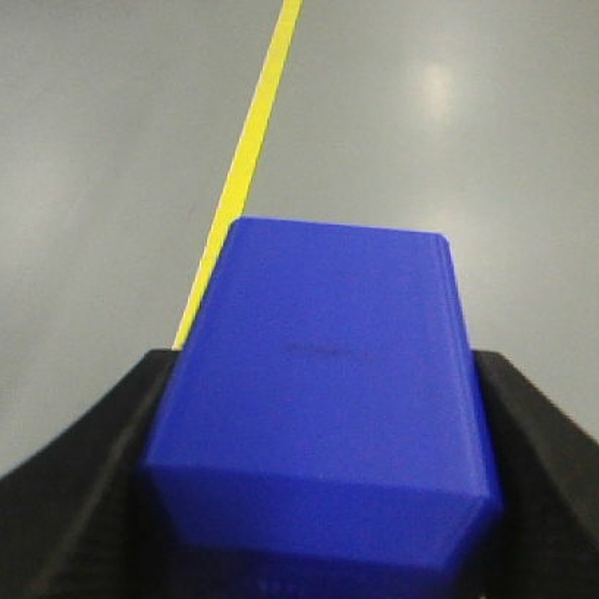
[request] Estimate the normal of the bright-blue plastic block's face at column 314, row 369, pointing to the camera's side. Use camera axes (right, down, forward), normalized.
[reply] [0.00, -0.87, -0.48]
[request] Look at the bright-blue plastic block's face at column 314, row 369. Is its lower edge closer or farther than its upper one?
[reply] Closer
